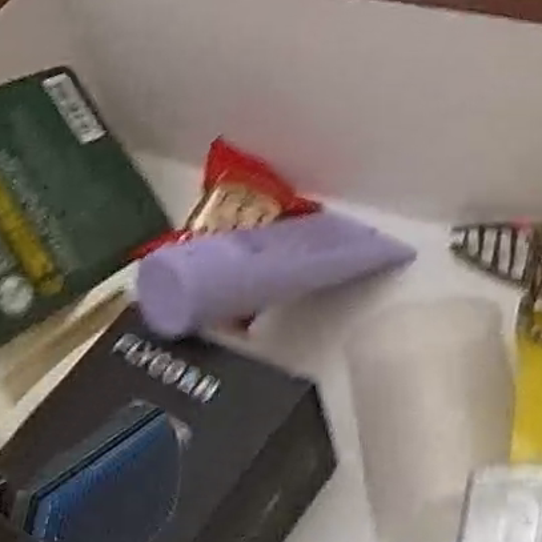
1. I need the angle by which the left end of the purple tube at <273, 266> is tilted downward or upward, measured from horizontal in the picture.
downward by 14 degrees
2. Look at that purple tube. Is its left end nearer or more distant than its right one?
nearer
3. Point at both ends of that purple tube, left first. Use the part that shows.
<137, 301> and <409, 231>
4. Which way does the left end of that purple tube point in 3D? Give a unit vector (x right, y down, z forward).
(-0.70, 0.18, -0.69)
